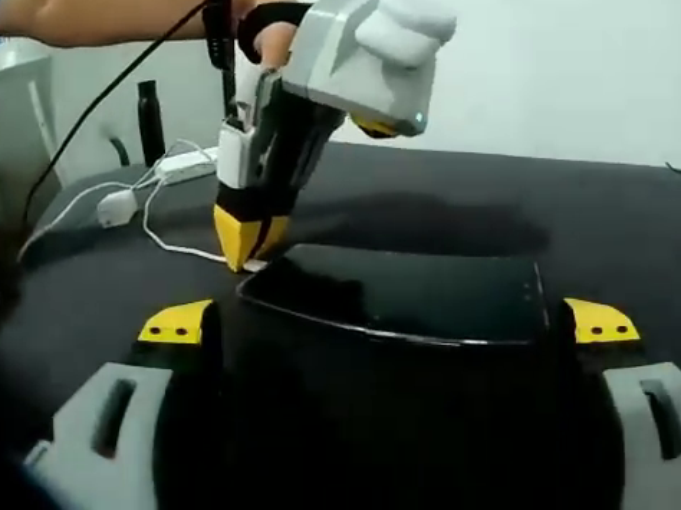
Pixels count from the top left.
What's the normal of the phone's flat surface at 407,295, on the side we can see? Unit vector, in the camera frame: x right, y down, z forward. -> [-0.12, -0.86, -0.50]
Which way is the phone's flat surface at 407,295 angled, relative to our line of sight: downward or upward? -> up
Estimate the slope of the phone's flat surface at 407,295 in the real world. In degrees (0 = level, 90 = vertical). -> 1 degree
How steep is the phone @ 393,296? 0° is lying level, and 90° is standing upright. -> 0 degrees
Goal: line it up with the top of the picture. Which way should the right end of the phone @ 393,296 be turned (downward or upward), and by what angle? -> turn it 6 degrees up
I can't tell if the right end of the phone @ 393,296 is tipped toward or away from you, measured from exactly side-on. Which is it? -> toward
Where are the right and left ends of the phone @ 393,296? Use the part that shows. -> 548,299 and 241,268
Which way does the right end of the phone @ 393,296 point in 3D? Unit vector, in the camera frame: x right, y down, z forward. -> [0.91, 0.10, -0.39]
